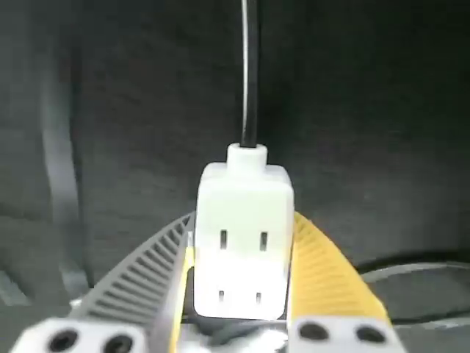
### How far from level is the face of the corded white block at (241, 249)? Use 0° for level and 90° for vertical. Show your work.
Normal (right, down, forward): (-0.03, 0.23, -0.97)
Up: (-0.14, 0.40, -0.90)
Result: 13°

